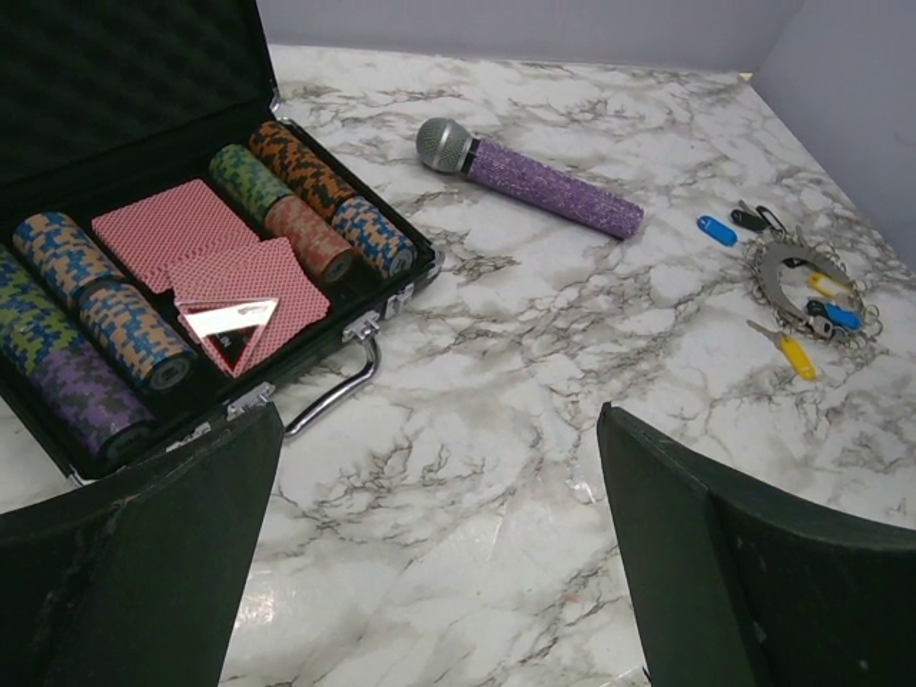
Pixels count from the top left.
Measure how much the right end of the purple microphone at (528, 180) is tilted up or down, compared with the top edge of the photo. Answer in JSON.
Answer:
{"direction": "down", "degrees": 23}
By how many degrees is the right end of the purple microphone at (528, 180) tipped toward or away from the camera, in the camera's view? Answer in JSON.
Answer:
{"direction": "away", "degrees": 9}
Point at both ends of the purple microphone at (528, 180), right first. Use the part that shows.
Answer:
(639, 227) and (417, 134)
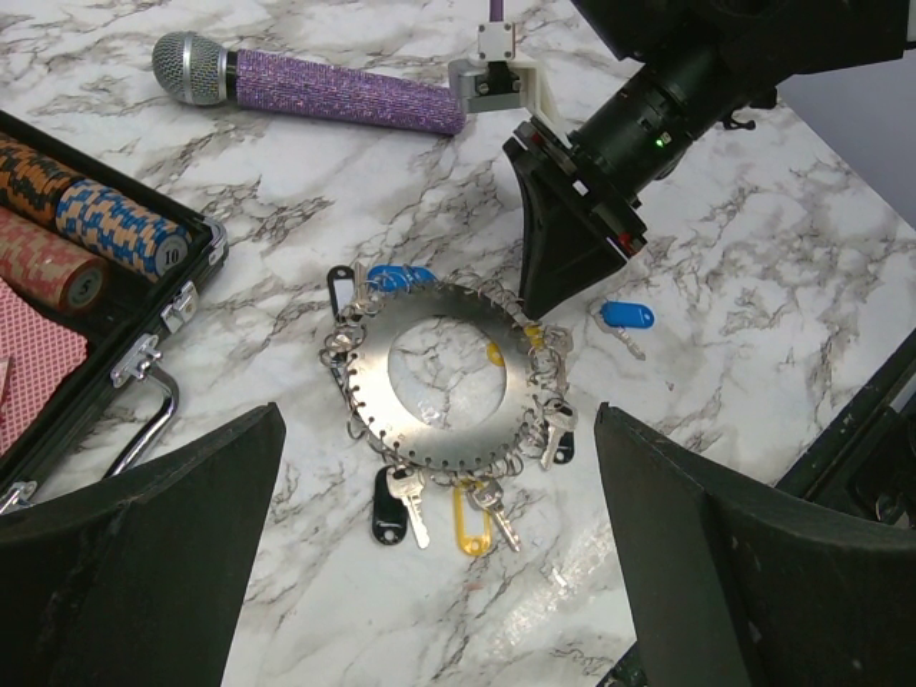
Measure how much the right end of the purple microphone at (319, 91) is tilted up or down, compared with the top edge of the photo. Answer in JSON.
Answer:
{"direction": "down", "degrees": 10}
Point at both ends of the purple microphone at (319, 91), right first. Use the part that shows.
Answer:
(465, 116) and (152, 63)
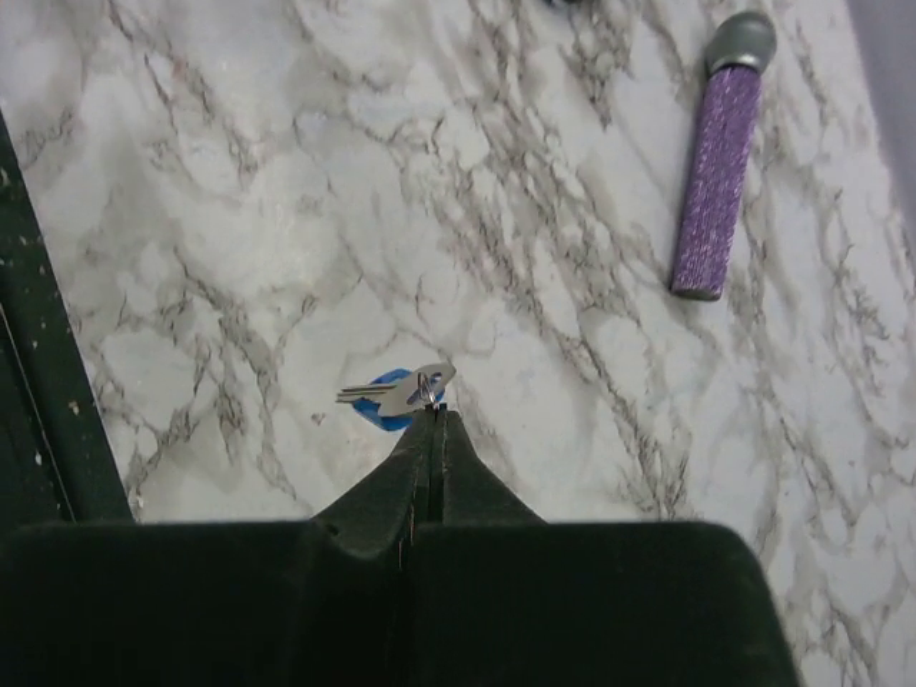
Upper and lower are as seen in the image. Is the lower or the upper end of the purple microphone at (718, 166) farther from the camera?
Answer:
upper
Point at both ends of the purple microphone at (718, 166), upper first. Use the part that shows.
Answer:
(748, 12) and (693, 299)
